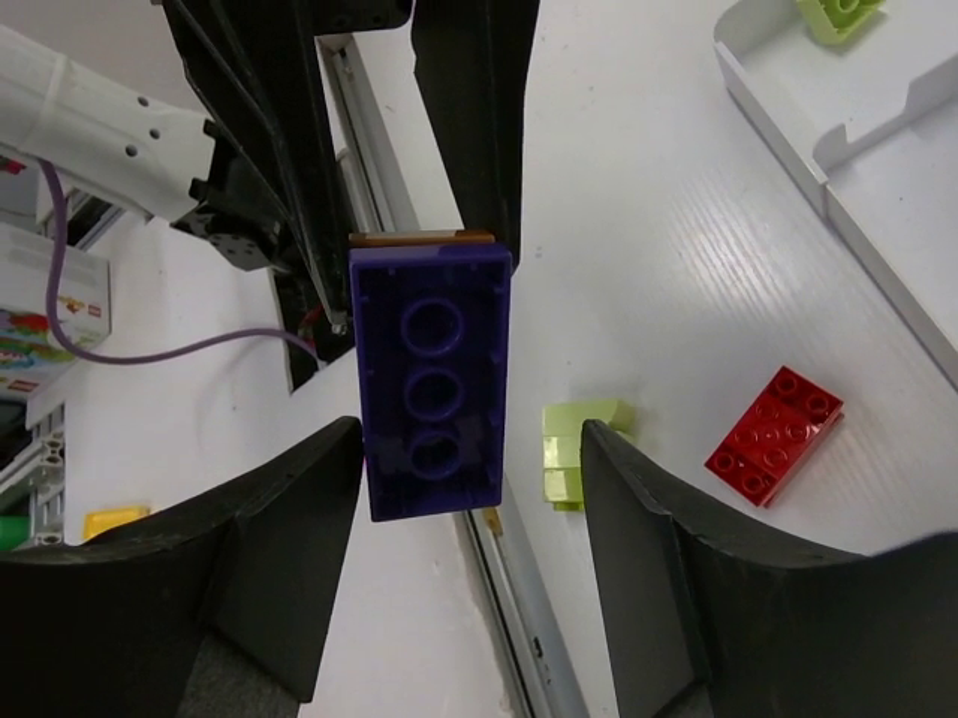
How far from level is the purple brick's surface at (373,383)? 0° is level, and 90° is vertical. 58 degrees
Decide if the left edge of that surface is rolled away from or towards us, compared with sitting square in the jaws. towards us
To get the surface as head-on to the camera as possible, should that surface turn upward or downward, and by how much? turn it 28 degrees upward
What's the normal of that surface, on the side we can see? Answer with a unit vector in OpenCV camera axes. x=0.15, y=0.44, z=-0.89
